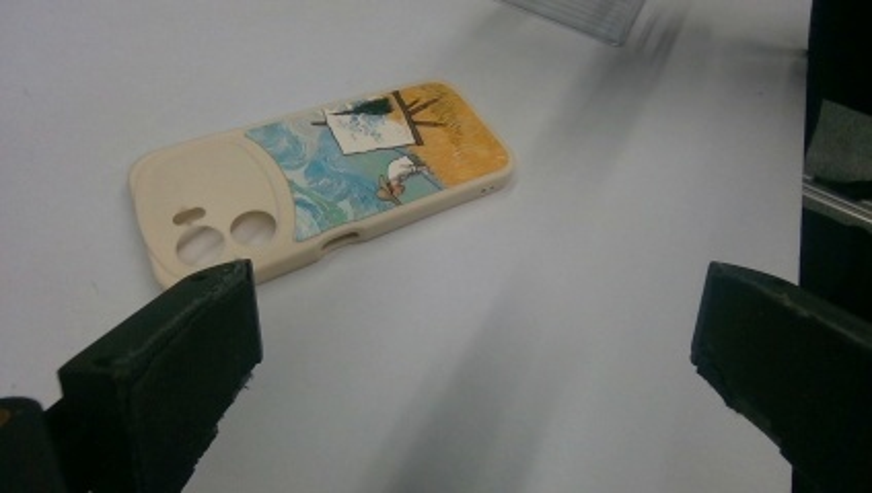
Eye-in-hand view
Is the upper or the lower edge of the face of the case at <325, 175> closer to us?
The lower edge
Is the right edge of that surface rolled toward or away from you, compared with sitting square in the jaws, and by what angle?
5° away from me
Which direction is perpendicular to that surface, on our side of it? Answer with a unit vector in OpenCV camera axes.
(0.09, -0.56, -0.83)
